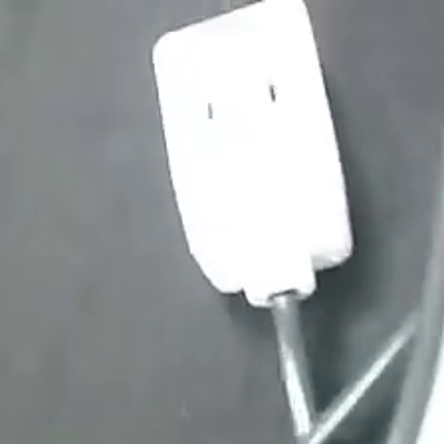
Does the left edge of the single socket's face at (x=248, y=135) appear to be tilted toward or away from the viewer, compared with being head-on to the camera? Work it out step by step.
Normal (right, down, forward): x=-0.23, y=-0.38, z=-0.89
Result: away
